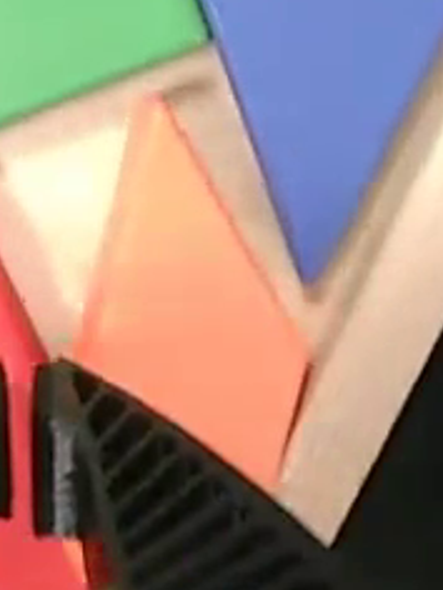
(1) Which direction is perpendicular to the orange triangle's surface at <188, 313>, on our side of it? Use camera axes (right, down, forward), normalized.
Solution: x=0.04, y=0.33, z=-0.94
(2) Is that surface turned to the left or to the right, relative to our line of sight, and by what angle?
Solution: To the right by 1°.
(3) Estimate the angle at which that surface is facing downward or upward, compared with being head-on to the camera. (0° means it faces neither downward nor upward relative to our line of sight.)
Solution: Downward by 20°.
